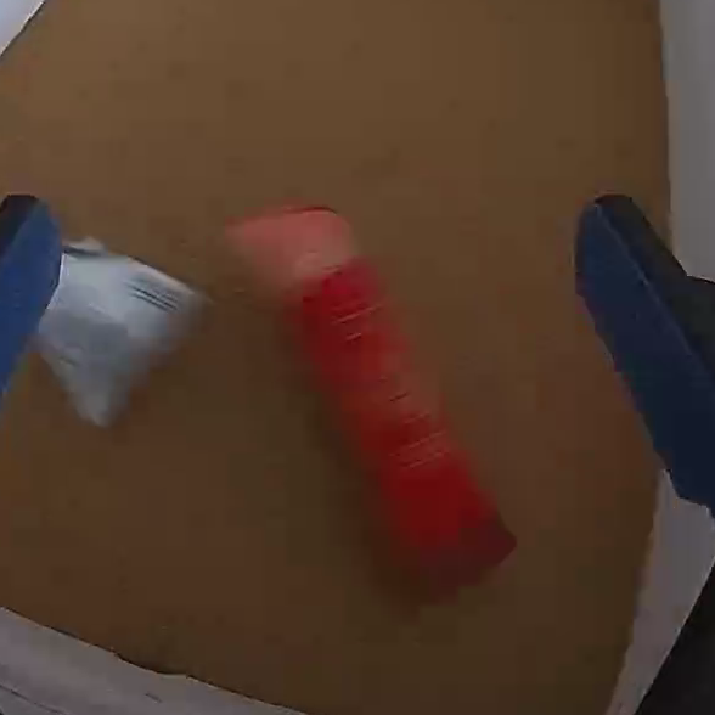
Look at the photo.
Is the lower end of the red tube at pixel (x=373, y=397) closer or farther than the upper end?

Closer.

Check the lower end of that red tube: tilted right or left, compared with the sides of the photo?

Right.

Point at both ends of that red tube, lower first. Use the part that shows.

(x=467, y=585) and (x=283, y=201)

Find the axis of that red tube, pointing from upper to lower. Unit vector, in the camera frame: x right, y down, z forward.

x=0.41, y=0.89, z=-0.21

